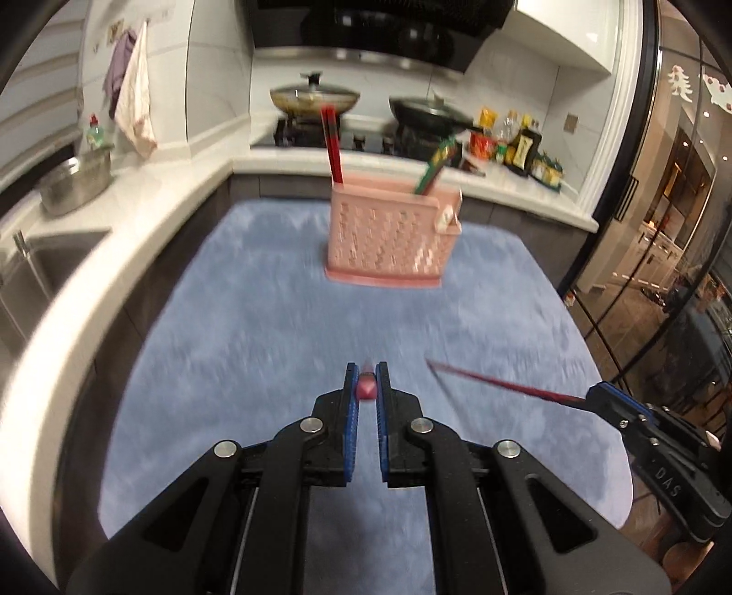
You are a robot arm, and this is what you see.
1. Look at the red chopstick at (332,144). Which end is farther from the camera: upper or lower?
Lower
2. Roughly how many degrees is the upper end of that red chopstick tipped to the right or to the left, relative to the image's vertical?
8° left
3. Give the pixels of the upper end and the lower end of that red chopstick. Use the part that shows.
(327,105) and (338,183)
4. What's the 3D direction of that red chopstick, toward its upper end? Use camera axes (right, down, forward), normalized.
[-0.07, -0.67, -0.74]
